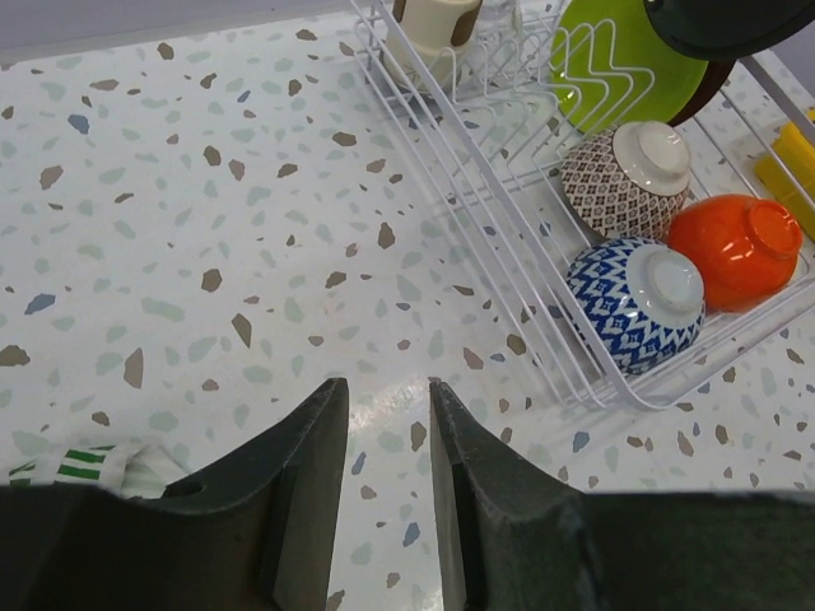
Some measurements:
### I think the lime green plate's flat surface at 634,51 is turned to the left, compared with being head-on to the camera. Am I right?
Yes.

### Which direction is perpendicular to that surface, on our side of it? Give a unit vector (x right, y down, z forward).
x=-0.73, y=0.30, z=-0.62

